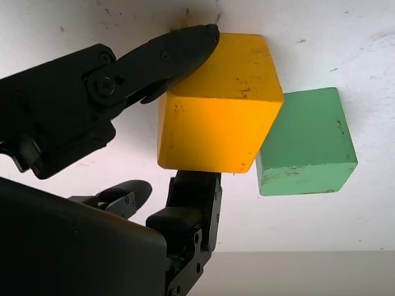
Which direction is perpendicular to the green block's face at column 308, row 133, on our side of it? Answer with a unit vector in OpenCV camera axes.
[-0.13, -0.45, -0.88]
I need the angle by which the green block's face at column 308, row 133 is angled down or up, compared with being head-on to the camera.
Up by 29 deg
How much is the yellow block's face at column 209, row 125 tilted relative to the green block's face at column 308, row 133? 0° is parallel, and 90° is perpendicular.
76 deg
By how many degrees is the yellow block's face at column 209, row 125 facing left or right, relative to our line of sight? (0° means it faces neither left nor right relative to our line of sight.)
Right by 6 deg
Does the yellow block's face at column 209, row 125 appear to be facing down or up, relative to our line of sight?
Down
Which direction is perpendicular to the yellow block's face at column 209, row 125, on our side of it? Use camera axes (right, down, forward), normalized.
[0.05, 0.75, -0.66]
